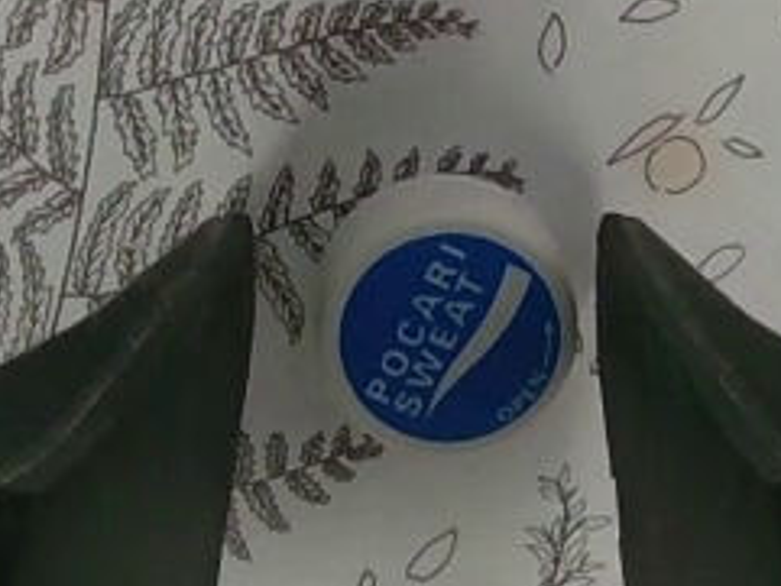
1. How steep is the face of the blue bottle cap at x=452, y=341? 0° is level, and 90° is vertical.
1 degree
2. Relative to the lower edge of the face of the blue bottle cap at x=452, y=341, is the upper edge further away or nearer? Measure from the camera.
nearer
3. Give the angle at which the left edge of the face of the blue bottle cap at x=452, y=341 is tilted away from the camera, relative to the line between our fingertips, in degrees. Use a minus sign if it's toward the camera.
-3
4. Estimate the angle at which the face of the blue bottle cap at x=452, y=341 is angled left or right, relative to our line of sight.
4 degrees right
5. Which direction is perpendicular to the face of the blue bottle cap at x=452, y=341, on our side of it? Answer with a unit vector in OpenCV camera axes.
x=0.02, y=0.32, z=-0.95
